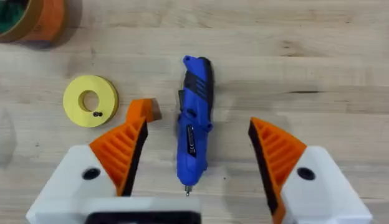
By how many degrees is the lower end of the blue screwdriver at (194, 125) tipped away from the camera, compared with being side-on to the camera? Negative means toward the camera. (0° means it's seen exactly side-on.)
3
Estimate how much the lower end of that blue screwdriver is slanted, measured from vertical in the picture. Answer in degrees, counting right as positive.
-5
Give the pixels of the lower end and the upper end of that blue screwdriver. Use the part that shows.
(188, 196) and (200, 56)
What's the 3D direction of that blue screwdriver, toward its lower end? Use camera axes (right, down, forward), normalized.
[-0.09, 1.00, -0.01]
